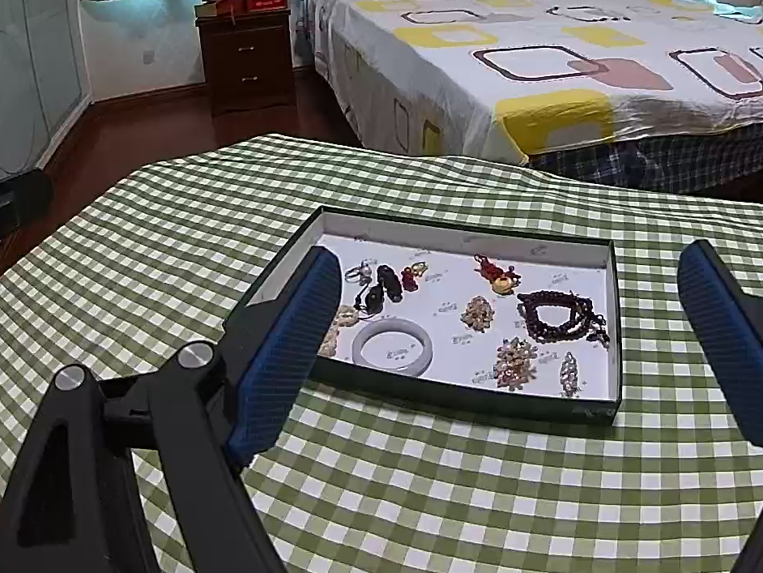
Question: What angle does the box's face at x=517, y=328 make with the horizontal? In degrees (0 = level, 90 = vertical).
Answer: 1°

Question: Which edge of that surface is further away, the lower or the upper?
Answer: the upper edge

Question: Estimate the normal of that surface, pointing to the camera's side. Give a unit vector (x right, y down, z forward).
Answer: x=-0.10, y=-0.75, z=-0.66

